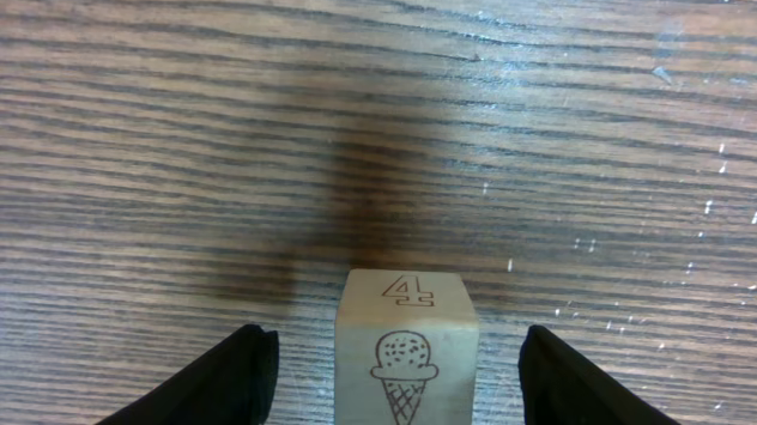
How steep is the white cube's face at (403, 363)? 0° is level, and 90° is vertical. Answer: 5°
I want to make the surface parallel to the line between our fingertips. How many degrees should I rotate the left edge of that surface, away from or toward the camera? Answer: Turn it away from the camera by 1°
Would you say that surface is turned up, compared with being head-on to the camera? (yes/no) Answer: No
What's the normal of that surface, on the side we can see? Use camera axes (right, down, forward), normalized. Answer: (0.00, 0.12, -0.99)
